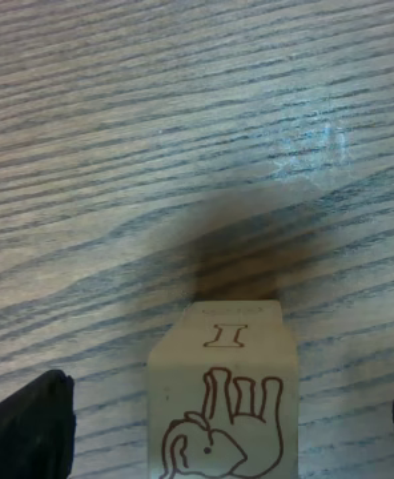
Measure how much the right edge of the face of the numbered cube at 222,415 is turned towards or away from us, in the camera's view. Towards us by 4°
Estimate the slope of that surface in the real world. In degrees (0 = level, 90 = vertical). 3°
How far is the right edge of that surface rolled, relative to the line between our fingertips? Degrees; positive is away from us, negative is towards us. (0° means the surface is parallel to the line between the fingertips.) -1
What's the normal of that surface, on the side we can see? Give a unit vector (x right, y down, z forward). x=-0.13, y=0.00, z=-0.99
